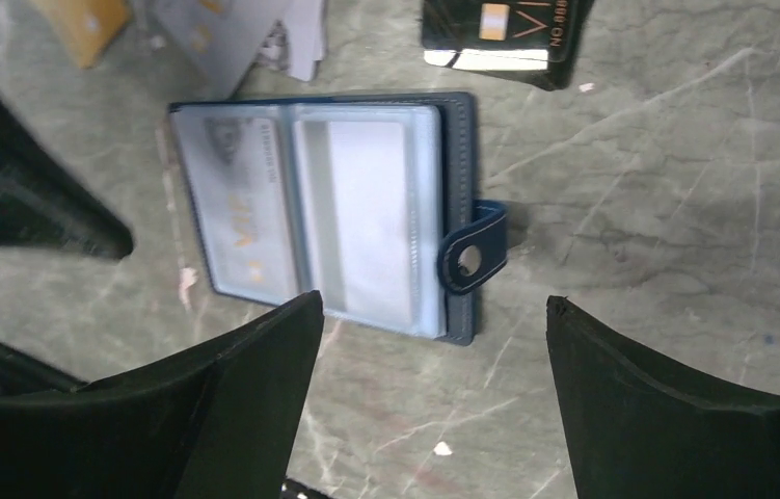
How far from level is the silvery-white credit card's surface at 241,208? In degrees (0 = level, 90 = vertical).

3°.

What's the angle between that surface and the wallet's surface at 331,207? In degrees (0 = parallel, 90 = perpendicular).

2°.

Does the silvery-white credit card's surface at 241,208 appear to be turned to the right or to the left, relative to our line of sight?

Left.

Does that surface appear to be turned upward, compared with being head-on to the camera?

No.

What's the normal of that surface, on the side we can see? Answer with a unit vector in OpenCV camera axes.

x=-0.53, y=0.32, z=-0.79

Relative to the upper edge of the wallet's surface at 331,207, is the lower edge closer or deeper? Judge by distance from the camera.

Deeper.

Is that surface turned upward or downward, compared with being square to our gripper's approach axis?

Up.

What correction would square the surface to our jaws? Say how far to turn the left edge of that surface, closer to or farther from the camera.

Turn it 22° closer to the camera.

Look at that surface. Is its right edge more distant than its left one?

No.

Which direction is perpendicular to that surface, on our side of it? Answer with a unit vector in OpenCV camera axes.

x=-0.49, y=0.32, z=-0.81

